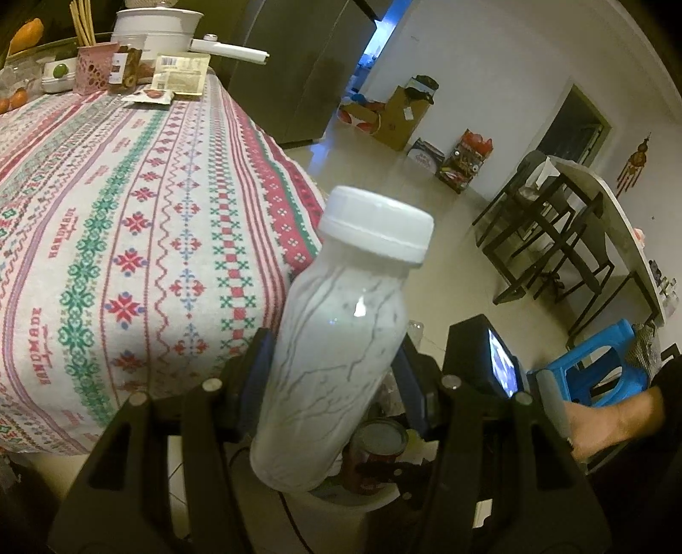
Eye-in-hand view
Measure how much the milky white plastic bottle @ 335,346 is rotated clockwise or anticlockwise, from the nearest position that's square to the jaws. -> 19 degrees clockwise
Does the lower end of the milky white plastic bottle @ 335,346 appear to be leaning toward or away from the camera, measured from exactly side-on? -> away
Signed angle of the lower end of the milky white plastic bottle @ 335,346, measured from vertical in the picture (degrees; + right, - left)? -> -21
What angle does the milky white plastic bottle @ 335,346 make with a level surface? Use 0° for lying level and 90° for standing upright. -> 56 degrees
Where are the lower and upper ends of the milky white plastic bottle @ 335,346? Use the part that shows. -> 275,489 and 388,197
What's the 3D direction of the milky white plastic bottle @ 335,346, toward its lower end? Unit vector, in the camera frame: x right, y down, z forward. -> [-0.33, 0.94, 0.11]
